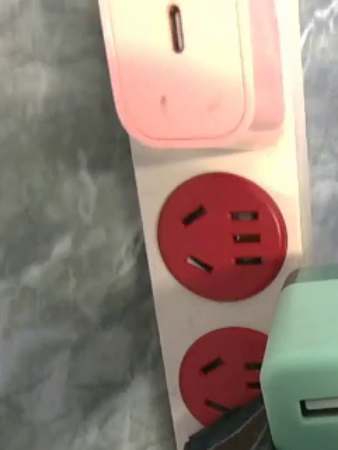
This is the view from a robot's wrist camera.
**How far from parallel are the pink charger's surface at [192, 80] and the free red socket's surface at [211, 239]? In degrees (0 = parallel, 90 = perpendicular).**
5°

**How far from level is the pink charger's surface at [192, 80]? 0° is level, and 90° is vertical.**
57°

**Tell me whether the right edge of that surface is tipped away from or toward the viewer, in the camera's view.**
toward the viewer

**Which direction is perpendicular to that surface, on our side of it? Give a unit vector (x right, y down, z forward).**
x=-0.37, y=0.09, z=-0.92

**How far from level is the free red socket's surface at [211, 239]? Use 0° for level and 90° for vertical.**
57°

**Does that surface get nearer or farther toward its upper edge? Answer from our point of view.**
nearer

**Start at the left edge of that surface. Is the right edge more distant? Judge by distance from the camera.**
no

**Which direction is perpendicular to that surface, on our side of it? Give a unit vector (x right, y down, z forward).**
x=-0.36, y=0.18, z=-0.92

